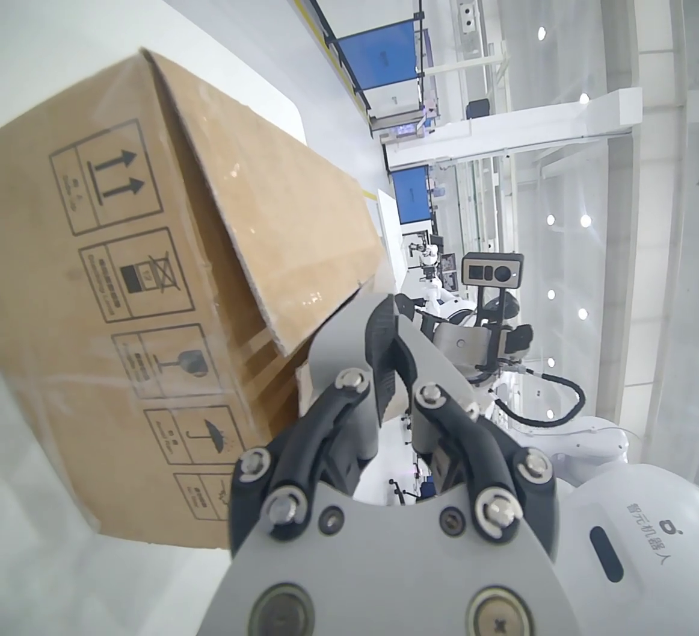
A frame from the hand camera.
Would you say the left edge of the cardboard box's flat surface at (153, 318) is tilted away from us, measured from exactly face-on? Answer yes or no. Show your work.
Normal (right, down, forward): x=-0.23, y=0.31, z=-0.92
Result: yes
